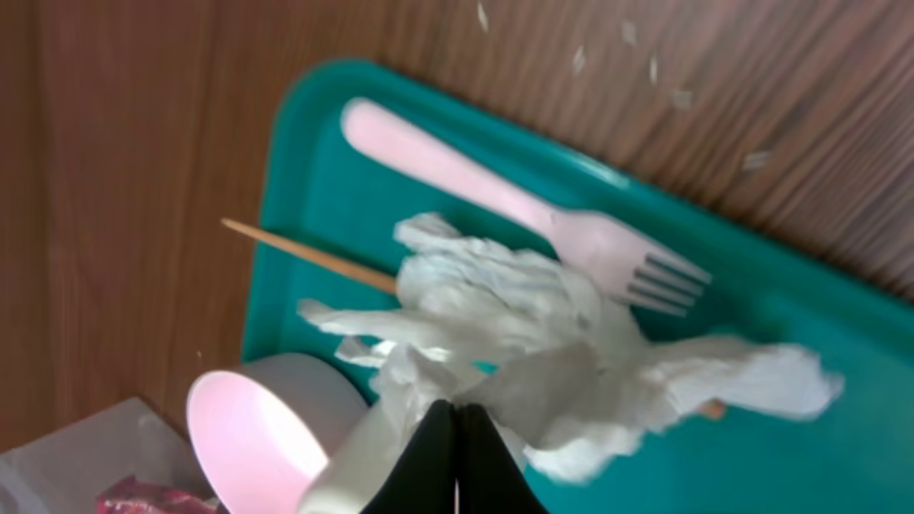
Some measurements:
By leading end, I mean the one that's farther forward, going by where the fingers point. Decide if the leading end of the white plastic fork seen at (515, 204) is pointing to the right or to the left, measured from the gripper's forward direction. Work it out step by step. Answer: Ends: left (341, 114); right (697, 299)
Axis, right to left (right, down, forward): x=-0.81, y=-0.48, z=0.33
Fingers: x=0.01, y=-0.44, z=0.90
Result: Left.
